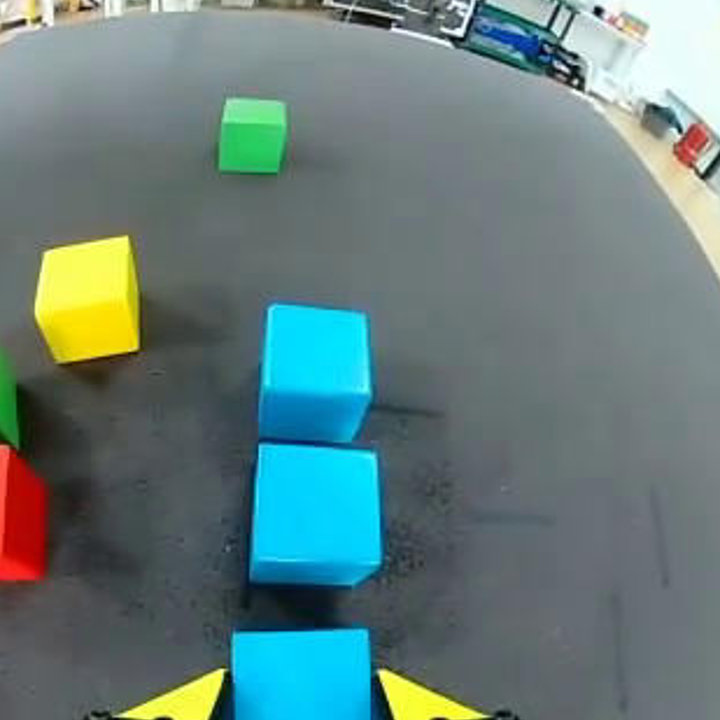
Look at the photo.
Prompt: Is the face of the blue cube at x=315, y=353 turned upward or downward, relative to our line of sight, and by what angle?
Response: Up by 34°.

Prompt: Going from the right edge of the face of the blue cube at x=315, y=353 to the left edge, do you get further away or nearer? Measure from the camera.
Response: Nearer.

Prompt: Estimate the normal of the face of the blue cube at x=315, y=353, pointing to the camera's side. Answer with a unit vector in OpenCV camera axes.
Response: x=0.20, y=-0.54, z=-0.82

